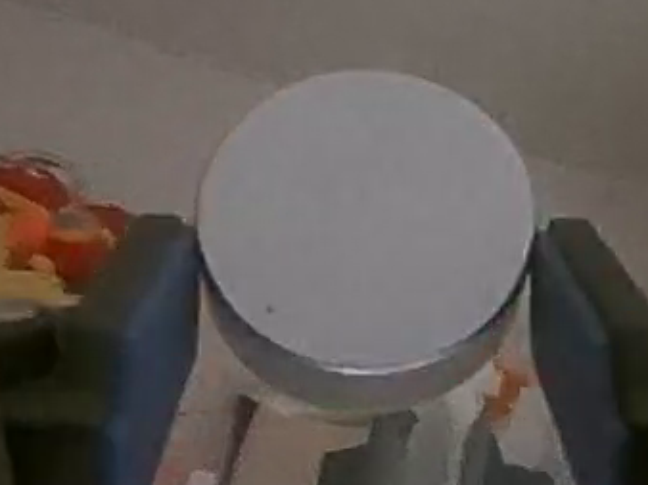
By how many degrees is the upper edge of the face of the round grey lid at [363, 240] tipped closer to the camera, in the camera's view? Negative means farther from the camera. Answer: -26
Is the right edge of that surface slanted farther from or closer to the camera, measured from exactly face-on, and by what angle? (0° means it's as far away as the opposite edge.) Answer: Closer to the camera by 3°.
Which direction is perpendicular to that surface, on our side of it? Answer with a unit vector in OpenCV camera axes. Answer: [-0.08, -0.44, -0.90]
